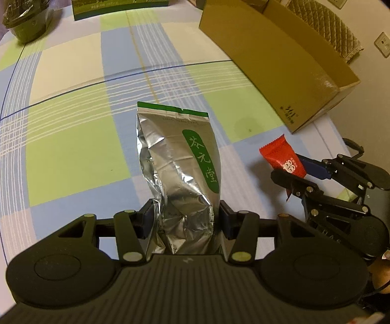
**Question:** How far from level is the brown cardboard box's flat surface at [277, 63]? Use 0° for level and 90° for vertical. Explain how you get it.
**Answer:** Normal (right, down, forward): x=-0.85, y=0.41, z=-0.34
Up: x=0.23, y=-0.36, z=-0.91
Result: 88 degrees

